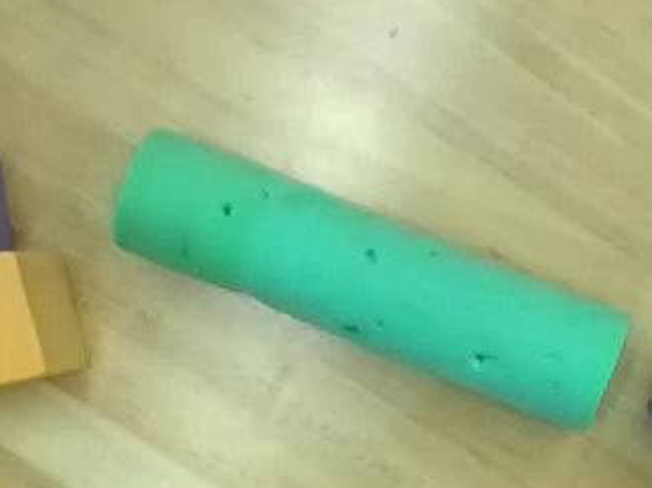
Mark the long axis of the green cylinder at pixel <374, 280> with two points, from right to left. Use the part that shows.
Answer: <607, 384> and <128, 170>
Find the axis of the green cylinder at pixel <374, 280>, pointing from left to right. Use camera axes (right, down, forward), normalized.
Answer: x=0.90, y=0.38, z=-0.21
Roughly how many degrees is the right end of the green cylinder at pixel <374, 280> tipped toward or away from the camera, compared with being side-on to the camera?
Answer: toward by 10 degrees
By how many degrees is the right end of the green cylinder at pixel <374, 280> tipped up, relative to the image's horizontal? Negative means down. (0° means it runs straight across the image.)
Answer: -24
